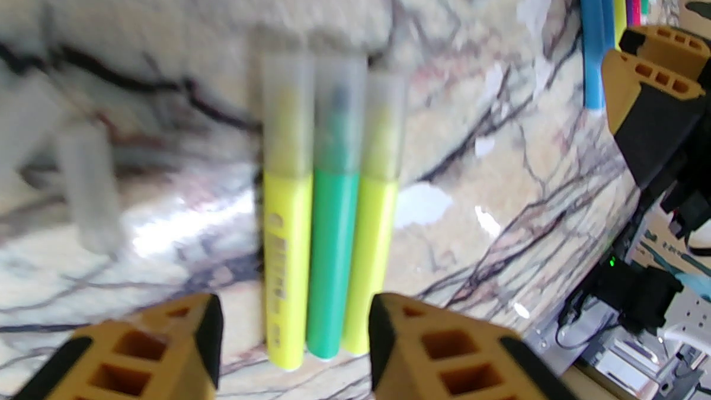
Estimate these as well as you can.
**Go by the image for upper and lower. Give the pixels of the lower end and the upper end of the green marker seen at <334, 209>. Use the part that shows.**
<322, 358> and <341, 54>

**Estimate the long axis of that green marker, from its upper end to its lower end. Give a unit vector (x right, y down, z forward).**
x=-0.07, y=0.89, z=0.45

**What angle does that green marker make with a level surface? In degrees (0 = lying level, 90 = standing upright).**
2°

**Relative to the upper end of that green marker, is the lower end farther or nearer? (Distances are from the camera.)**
Farther

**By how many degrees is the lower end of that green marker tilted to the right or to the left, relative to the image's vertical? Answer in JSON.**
{"direction": "left", "degrees": 4}

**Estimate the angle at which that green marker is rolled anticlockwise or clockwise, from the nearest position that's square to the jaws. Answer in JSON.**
{"direction": "none", "degrees": 0}

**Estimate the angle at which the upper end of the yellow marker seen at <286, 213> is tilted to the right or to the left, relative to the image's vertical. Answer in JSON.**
{"direction": "right", "degrees": 1}

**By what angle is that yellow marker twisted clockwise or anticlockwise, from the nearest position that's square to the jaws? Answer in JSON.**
{"direction": "clockwise", "degrees": 1}

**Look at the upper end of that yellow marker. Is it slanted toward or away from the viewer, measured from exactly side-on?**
Toward

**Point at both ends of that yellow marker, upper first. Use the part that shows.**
<290, 53> and <283, 369>

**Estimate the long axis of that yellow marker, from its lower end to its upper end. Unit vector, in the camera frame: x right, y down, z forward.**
x=0.08, y=-0.89, z=-0.44

